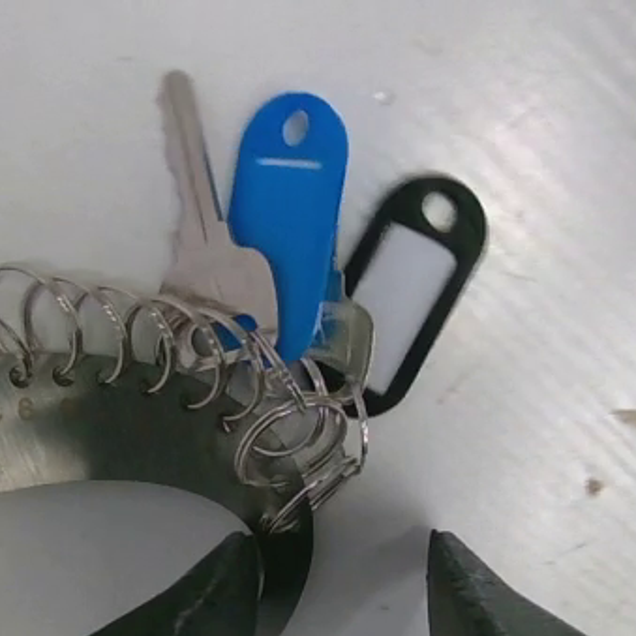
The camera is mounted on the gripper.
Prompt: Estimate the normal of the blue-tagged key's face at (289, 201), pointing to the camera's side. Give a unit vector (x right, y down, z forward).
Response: [-0.05, -0.13, -0.99]

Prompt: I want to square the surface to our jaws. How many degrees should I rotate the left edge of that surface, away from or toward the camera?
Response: 0°

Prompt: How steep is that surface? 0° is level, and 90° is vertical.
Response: 10°

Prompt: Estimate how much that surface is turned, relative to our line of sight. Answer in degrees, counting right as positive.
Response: -5

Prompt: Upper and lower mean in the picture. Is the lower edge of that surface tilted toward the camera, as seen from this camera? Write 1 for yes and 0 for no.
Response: 1

